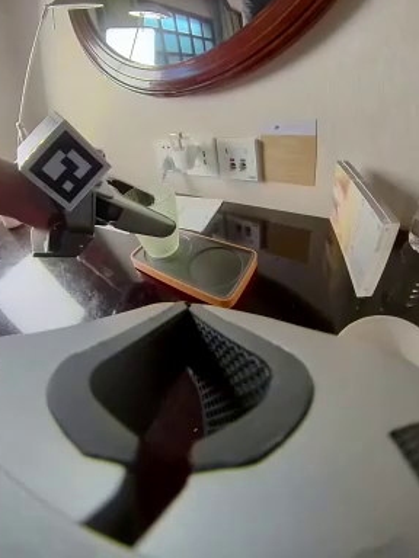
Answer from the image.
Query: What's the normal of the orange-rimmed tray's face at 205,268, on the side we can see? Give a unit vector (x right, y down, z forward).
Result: x=-0.14, y=-0.64, z=-0.76
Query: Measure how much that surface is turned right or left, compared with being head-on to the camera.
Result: left by 12 degrees
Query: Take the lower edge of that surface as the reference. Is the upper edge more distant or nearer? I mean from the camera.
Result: more distant
